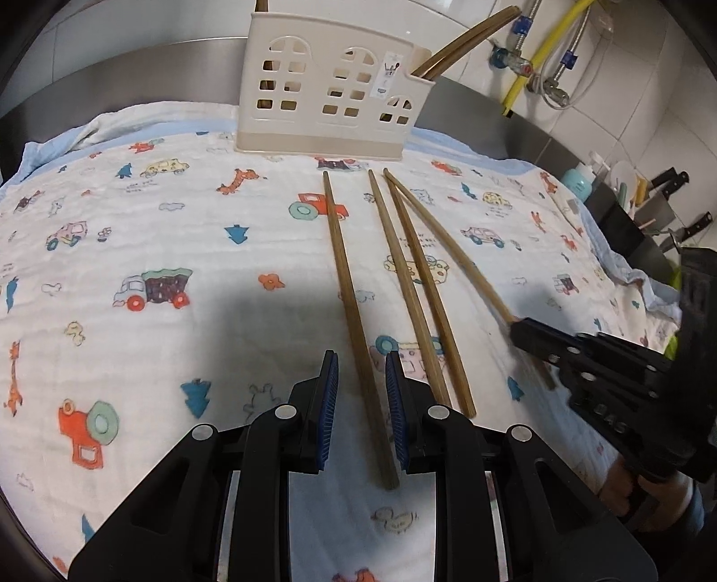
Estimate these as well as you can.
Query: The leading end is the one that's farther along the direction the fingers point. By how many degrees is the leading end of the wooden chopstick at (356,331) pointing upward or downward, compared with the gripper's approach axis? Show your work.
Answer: Ends: upper (323,171); lower (392,489)
Axis, lower to upper (right, down, forward): x=-0.19, y=-0.82, z=0.54
Fingers: x=0.00, y=-0.27, z=0.96
Result: 41 degrees up
